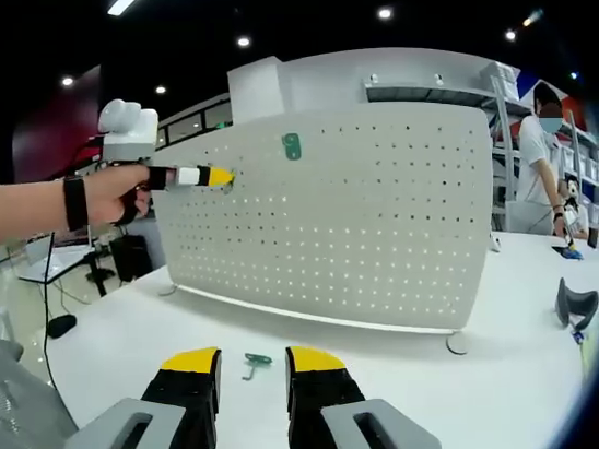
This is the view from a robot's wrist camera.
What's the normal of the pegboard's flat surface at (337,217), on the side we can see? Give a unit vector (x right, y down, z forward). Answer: [-0.34, 0.24, -0.91]
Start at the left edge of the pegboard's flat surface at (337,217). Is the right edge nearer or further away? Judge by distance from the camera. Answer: nearer
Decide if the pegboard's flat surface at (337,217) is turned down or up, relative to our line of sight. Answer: down
